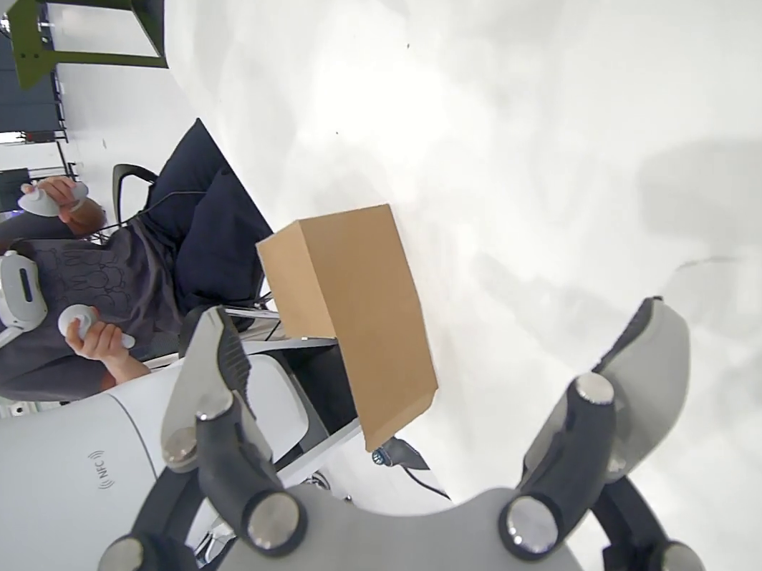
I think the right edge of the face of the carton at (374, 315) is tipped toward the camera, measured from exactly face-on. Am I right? no
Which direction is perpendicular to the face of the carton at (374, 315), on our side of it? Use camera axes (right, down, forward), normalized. [0.63, -0.05, -0.78]
